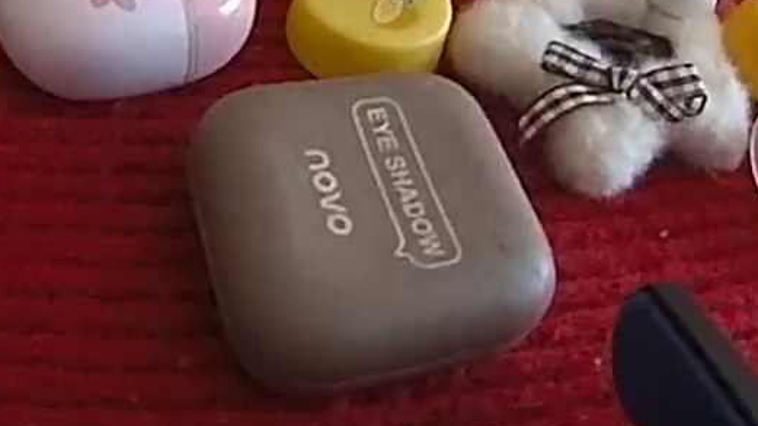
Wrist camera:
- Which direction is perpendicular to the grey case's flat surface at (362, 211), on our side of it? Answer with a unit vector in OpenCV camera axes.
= x=0.24, y=-0.54, z=-0.81
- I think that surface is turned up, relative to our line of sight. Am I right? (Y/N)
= Y
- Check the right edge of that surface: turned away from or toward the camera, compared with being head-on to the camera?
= away
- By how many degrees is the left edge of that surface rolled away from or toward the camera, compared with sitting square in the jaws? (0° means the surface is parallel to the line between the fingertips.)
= toward by 6 degrees
